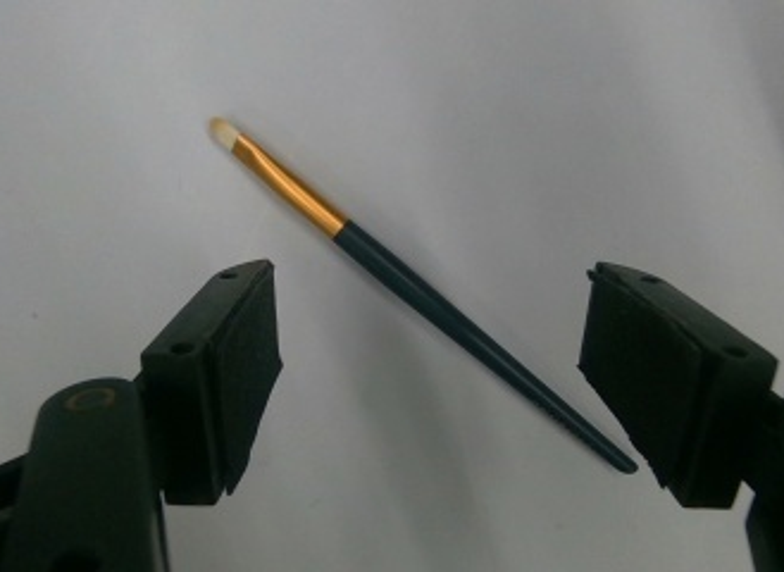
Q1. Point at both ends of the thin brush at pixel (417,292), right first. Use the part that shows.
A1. (634,471) and (210,122)

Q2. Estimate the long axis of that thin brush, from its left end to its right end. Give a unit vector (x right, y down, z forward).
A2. x=0.77, y=0.63, z=0.14

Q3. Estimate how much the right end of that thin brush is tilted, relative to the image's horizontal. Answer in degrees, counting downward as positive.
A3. 39

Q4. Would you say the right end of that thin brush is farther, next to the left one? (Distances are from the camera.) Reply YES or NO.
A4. YES

